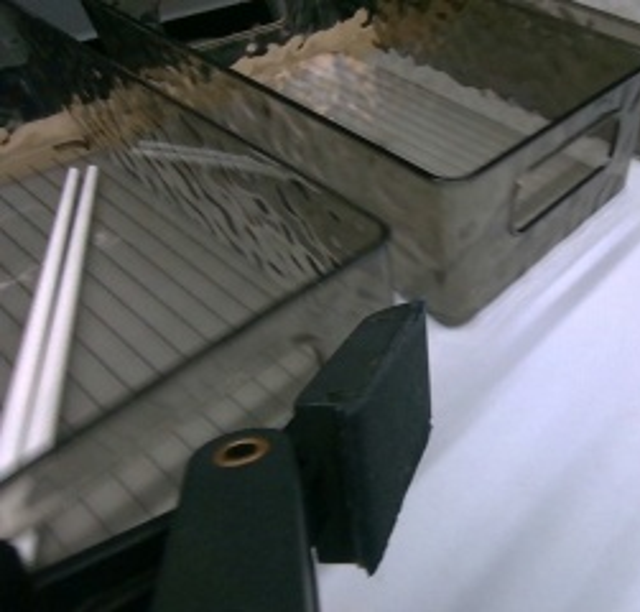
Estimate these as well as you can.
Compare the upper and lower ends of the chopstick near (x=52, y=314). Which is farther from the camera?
the upper end
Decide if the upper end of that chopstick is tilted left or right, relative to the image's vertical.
right
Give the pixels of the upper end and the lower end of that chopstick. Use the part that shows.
(x=84, y=164) and (x=17, y=474)
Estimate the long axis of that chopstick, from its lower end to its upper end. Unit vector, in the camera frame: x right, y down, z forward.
(-0.14, -0.69, 0.71)
